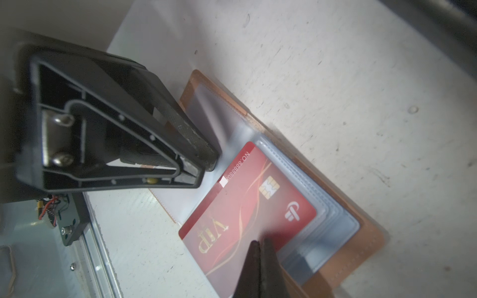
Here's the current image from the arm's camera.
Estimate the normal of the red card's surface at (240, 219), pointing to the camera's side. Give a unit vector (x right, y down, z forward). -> [-0.42, -0.06, -0.90]
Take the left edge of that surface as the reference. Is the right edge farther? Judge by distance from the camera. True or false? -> False
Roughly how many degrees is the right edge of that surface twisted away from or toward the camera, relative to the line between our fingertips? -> 22 degrees toward
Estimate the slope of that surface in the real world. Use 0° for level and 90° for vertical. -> 5 degrees
